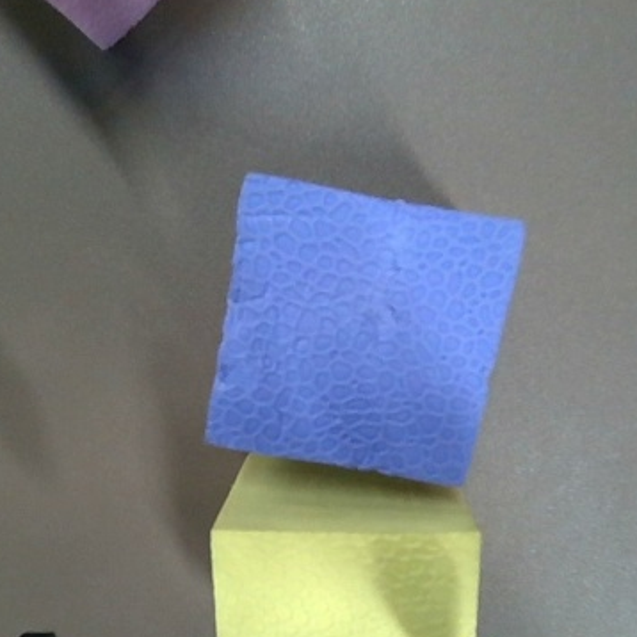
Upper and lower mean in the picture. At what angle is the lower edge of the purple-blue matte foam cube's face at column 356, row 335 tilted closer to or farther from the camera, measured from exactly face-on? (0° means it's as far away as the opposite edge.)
farther by 8 degrees
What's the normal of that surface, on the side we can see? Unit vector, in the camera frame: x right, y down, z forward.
x=-0.03, y=0.11, z=-0.99
